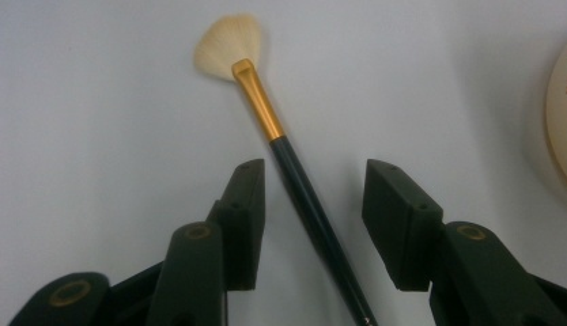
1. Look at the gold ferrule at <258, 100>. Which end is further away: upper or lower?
upper
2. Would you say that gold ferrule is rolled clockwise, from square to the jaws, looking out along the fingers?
no
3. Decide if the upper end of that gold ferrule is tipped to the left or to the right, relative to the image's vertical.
left
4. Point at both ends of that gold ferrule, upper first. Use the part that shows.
<239, 61> and <277, 138>
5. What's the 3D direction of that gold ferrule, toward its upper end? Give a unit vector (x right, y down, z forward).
(-0.43, -0.89, 0.17)
